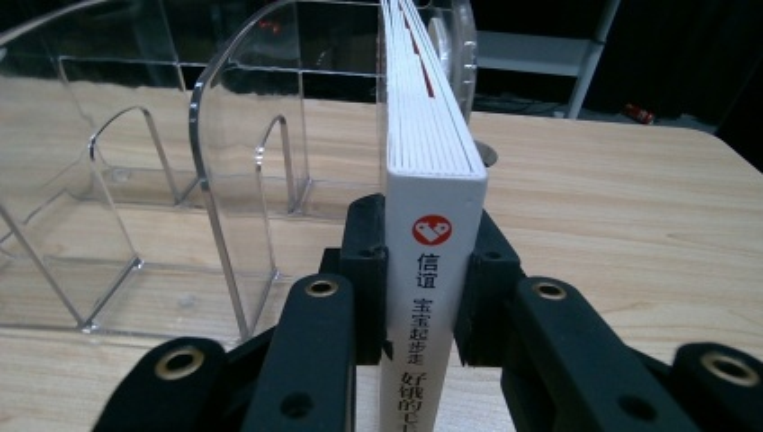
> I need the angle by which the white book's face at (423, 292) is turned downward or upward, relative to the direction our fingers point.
11 deg down
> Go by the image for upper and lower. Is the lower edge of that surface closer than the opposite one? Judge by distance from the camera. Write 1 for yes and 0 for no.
0
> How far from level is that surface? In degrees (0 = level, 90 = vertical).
79 deg
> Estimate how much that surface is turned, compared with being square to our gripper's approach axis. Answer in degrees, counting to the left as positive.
0
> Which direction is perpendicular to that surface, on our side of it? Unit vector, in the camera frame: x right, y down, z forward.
[0.01, 0.48, -0.88]
